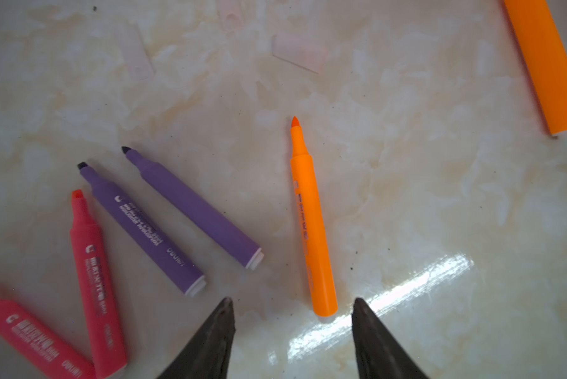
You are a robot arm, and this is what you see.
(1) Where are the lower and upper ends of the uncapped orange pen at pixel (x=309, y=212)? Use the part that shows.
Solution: (x=326, y=317) and (x=294, y=116)
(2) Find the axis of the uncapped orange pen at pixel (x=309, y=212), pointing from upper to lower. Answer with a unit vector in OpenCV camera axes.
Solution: [0.16, 0.98, -0.12]
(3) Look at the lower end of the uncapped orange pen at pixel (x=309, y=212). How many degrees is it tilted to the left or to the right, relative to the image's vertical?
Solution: 9° right
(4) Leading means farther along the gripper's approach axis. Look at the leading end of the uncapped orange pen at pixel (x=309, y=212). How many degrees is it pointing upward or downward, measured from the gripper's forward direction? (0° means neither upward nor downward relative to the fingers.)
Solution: 57° up
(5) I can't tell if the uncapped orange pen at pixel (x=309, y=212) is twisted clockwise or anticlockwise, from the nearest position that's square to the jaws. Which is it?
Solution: anticlockwise
